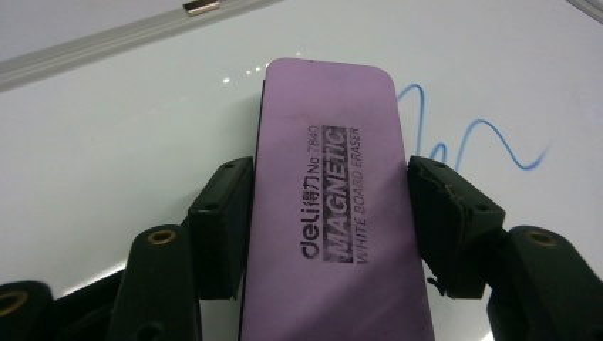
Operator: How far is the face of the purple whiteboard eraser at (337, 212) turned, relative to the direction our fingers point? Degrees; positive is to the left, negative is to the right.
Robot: -10
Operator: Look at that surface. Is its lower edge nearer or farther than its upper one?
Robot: Nearer
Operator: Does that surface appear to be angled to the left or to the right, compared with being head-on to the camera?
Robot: To the right
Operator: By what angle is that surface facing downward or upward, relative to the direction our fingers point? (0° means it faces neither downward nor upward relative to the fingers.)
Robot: 44° upward
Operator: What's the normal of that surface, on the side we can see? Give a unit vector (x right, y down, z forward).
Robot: [0.12, -0.43, -0.89]
